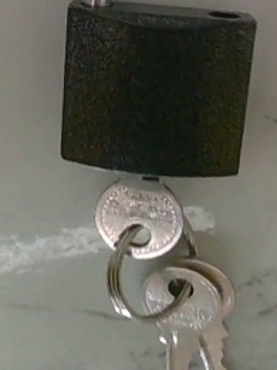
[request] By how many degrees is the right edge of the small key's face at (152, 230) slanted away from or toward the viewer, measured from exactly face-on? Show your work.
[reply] Normal (right, down, forward): (-0.15, 0.24, -0.96)
Result: 8° toward the viewer
